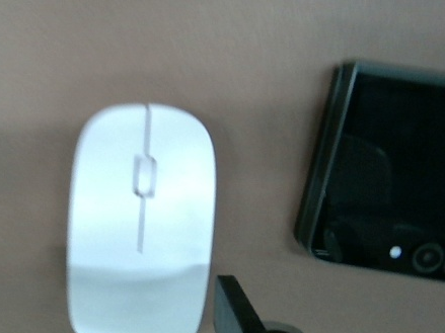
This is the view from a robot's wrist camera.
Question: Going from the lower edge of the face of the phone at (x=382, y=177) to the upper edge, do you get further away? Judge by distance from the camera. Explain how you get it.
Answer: Normal (right, down, forward): [0.19, 0.20, -0.96]
Result: No

